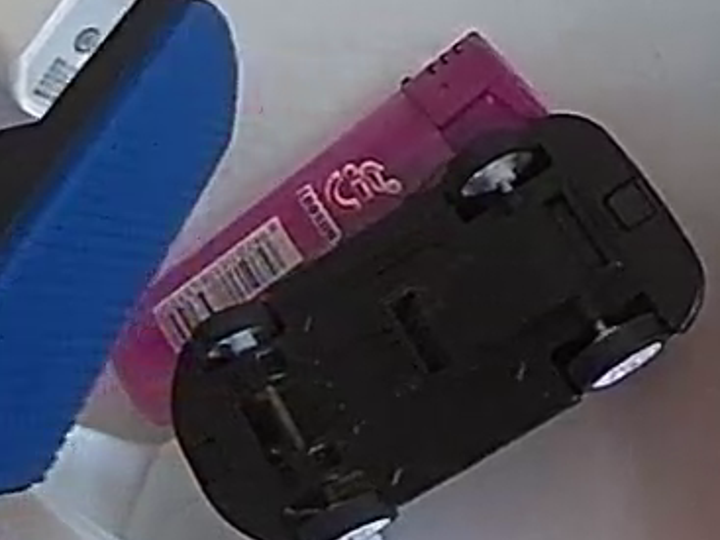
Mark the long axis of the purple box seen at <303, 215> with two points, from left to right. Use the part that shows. <100, 369> and <504, 54>
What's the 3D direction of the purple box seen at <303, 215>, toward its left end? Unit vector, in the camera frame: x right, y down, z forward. [-0.75, 0.61, 0.25]
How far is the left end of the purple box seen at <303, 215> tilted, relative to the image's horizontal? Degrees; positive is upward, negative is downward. -38
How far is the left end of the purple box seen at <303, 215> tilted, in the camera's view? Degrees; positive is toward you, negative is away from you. -16
